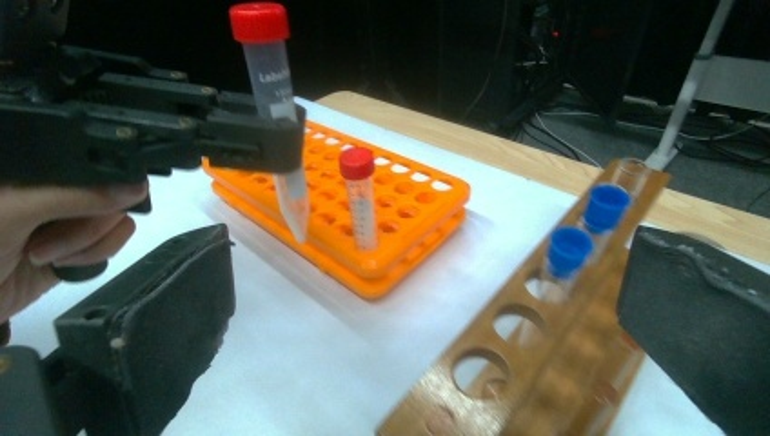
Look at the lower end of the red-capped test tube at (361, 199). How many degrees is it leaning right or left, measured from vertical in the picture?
right by 7°
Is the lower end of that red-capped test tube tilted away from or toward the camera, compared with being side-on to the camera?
away
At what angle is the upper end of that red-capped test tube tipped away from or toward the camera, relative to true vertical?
toward by 4°
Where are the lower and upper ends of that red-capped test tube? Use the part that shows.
(367, 250) and (354, 147)
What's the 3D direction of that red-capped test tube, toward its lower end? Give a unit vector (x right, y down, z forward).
(0.06, 0.73, 0.68)
